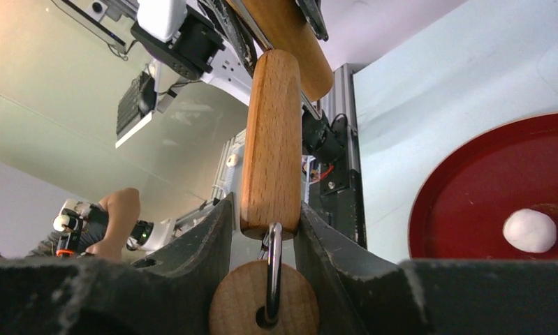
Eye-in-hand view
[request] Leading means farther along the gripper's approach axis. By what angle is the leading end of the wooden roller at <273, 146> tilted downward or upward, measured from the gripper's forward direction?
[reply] Upward by 14°.
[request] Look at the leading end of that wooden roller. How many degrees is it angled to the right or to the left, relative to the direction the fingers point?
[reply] To the right by 2°.
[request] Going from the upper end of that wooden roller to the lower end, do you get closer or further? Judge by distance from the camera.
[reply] Closer.
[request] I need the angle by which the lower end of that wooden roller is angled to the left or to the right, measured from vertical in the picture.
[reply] To the left by 2°.
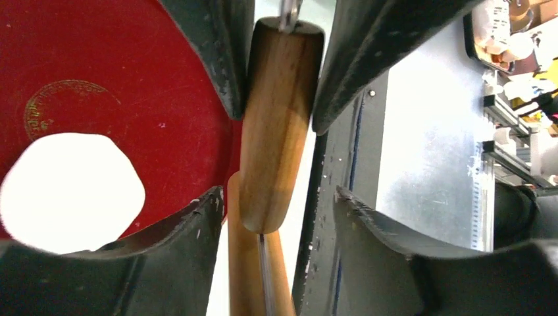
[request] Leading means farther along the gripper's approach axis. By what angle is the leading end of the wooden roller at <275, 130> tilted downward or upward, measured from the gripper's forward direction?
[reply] Upward by 73°.
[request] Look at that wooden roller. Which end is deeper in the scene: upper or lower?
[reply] The lower end.
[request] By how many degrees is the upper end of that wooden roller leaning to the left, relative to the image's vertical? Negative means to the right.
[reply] -9
